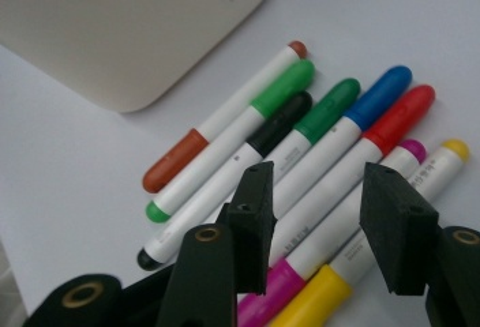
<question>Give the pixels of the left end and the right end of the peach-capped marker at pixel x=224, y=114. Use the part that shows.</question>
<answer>x=145, y=189 and x=302, y=42</answer>
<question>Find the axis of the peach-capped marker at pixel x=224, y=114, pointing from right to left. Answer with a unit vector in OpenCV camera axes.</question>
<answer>x=-0.72, y=0.70, z=-0.01</answer>
